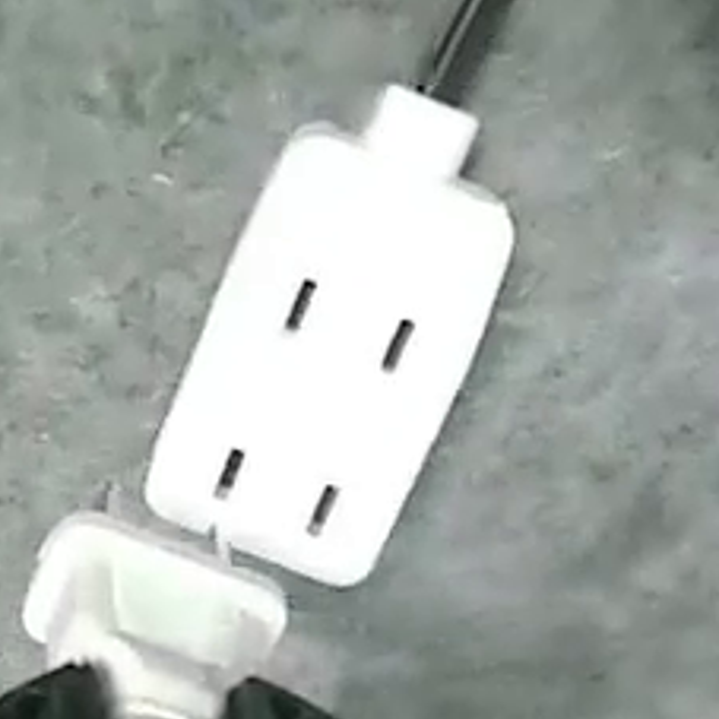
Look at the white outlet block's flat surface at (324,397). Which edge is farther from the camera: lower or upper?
lower
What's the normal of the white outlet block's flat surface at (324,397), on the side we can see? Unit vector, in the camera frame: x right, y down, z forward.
x=0.05, y=0.30, z=-0.95
